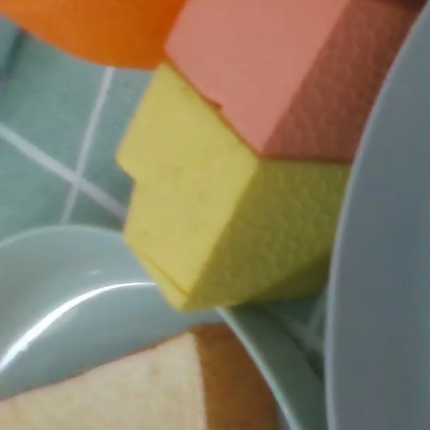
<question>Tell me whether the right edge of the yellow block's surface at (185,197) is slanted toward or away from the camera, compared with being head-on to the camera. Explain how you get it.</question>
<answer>Normal (right, down, forward): x=-0.79, y=0.01, z=-0.61
Result: toward the camera</answer>
